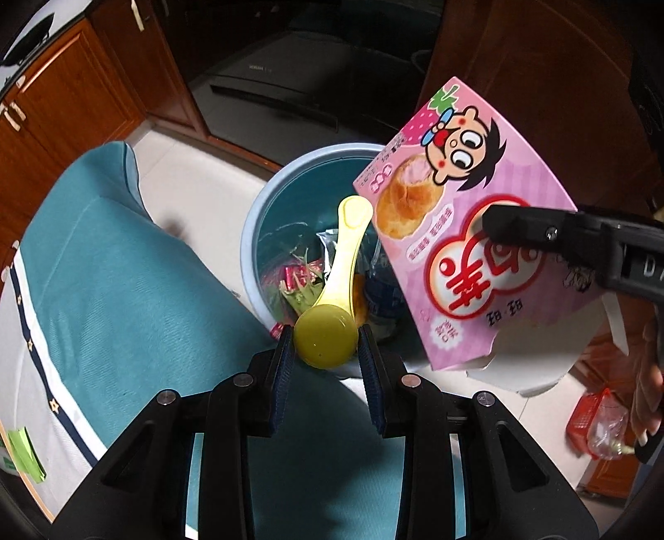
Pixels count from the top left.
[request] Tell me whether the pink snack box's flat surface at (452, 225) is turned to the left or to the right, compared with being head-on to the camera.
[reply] left
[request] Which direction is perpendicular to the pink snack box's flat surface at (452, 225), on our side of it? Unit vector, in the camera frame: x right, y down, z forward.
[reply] [-0.79, 0.00, -0.61]
